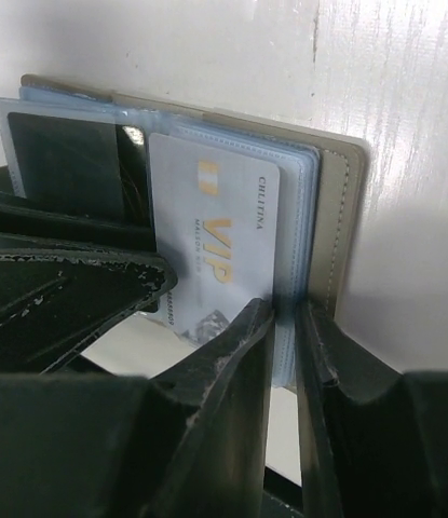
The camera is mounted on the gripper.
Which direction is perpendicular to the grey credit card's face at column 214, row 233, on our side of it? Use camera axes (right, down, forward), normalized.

x=-0.55, y=0.39, z=-0.74

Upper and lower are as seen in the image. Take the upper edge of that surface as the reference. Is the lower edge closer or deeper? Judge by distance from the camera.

deeper

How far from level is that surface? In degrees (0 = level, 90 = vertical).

3°

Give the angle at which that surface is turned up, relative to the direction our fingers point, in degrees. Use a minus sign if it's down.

24

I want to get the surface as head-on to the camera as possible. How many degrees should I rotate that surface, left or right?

turn it right by 37°

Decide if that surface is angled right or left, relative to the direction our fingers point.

left

